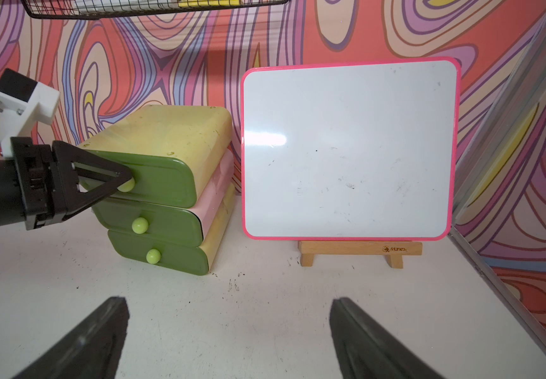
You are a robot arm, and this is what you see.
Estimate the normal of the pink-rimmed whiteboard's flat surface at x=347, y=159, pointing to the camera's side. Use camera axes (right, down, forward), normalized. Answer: x=0.12, y=0.09, z=-0.99
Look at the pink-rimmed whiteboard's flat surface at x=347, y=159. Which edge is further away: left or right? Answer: right
